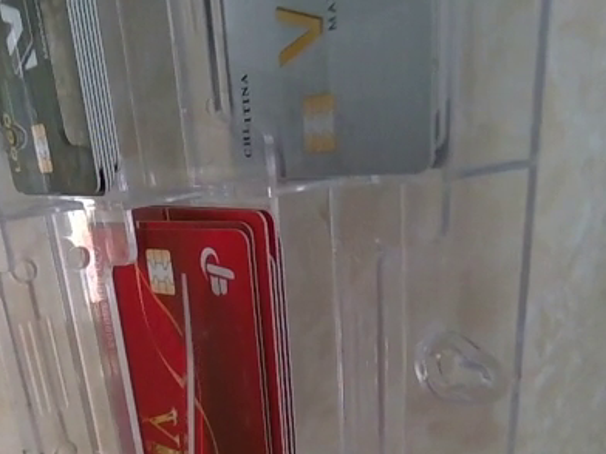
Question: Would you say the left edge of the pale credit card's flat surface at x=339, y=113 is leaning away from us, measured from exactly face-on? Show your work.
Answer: Normal (right, down, forward): (-0.60, 0.17, -0.78)
Result: Yes.

